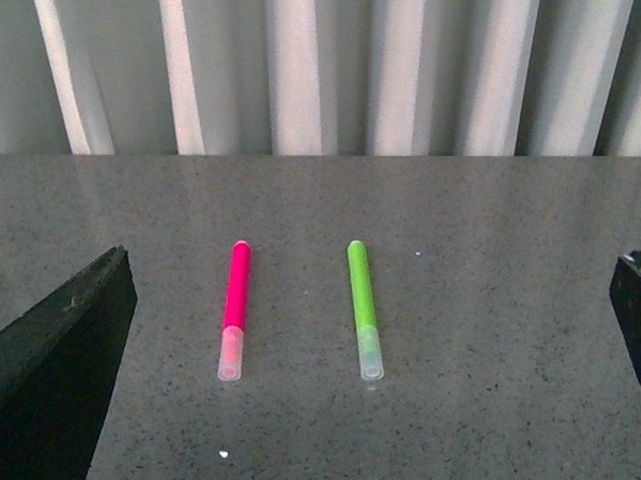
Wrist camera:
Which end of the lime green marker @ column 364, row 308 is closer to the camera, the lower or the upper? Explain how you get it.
Ends: lower column 372, row 380; upper column 355, row 241
Axis, upper to lower (right, down, forward): [0.03, 0.63, -0.77]
Result: lower
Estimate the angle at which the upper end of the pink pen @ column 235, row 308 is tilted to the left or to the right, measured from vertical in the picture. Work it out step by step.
Ends: upper column 243, row 241; lower column 227, row 380
Result: right by 7°
